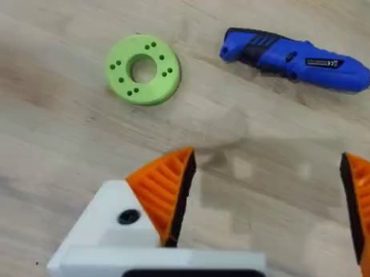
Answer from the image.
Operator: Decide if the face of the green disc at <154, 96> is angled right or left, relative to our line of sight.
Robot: left
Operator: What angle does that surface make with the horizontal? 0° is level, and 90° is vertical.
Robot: 0°
